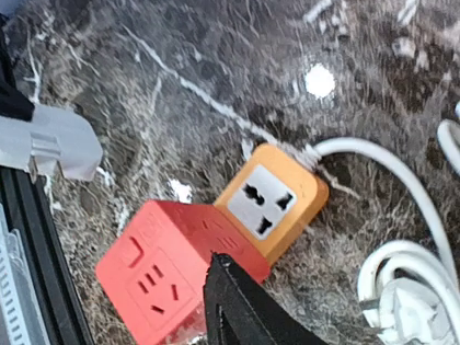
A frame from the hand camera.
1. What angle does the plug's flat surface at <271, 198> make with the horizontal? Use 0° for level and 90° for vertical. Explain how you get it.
Normal (right, down, forward): (-0.44, -0.13, -0.89)
Up: (-0.44, -0.16, -0.88)
Result: 2°
